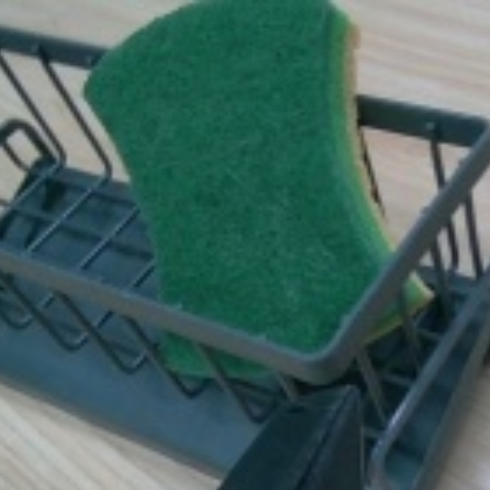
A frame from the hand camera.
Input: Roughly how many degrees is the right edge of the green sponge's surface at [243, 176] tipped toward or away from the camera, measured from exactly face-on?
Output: 30° toward the camera
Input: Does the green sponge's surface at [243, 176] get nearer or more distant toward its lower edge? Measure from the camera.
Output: nearer
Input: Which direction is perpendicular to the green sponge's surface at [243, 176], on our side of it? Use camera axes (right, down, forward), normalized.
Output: [-0.50, -0.08, -0.86]
